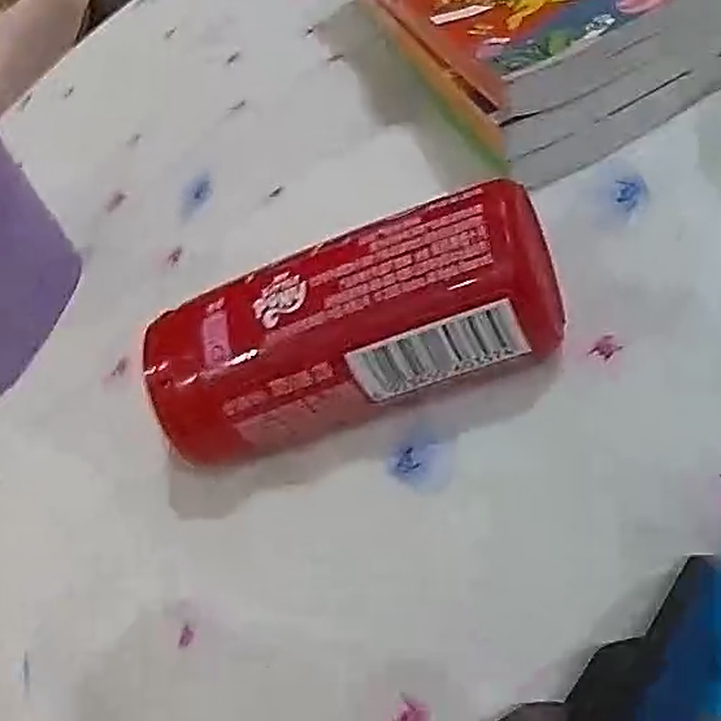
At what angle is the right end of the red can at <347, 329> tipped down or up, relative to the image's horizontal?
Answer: Up by 24°
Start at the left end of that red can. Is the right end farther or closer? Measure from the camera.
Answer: Closer
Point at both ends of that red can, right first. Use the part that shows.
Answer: <548, 249> and <157, 420>
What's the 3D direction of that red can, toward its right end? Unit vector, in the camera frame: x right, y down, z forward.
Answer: x=0.87, y=-0.33, z=-0.37
